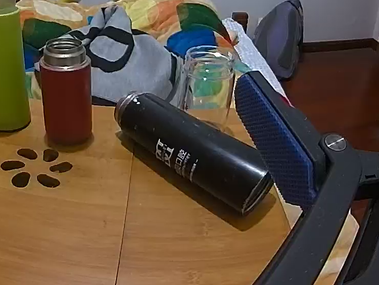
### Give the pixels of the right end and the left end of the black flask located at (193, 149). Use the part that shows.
(268, 192) and (119, 101)

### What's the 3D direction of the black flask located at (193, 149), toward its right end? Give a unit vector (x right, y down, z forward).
[0.74, 0.47, -0.48]

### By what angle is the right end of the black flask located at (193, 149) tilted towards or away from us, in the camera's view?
30 degrees towards us

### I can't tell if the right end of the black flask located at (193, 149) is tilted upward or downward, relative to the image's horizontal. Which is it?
downward

